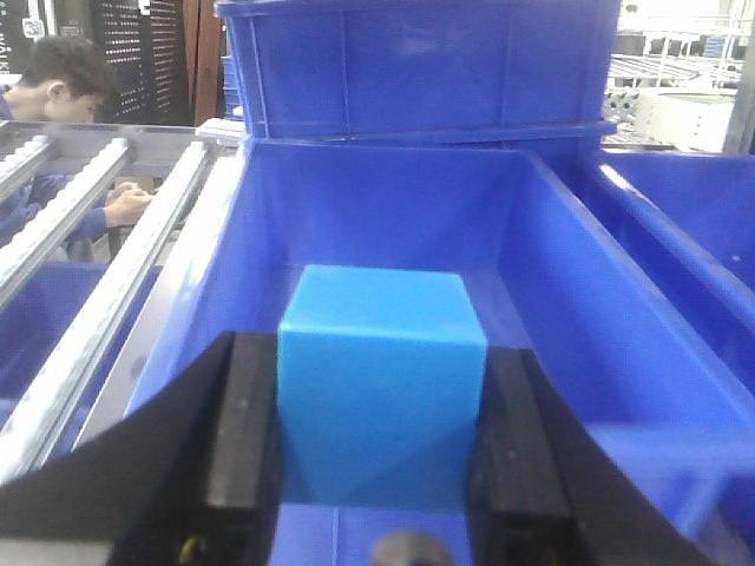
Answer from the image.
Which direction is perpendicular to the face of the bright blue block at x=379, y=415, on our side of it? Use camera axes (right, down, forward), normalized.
[0.03, 0.45, -0.89]
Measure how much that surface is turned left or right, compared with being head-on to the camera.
Right by 2 degrees
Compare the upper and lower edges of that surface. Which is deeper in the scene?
The lower edge
